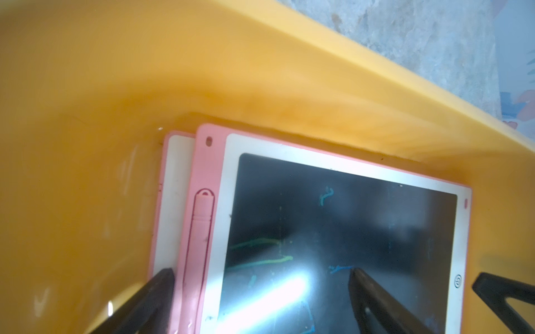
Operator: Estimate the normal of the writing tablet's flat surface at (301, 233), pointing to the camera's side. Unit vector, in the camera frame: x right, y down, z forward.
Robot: [0.34, 0.02, -0.94]
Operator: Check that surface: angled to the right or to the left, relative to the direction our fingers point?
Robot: right
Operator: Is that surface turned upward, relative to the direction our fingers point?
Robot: yes
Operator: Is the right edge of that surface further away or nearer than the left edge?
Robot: further away
